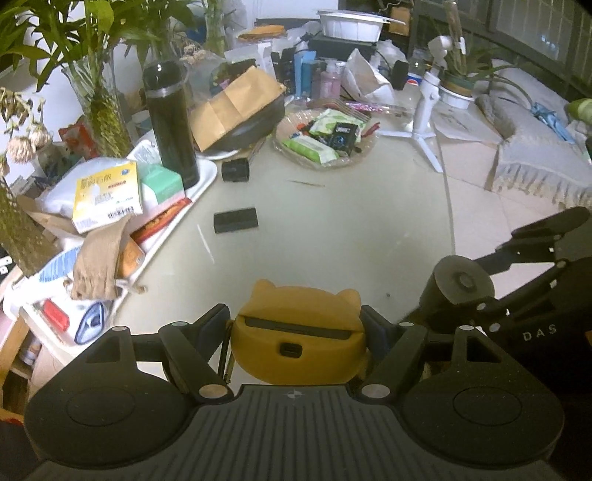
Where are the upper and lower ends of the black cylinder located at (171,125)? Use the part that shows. (160,61) and (186,189)
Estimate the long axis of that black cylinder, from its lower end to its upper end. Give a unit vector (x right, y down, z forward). x=0.03, y=-0.68, z=-0.73
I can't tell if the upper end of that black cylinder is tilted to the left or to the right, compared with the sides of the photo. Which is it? To the left
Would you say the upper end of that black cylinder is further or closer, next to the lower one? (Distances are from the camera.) Closer
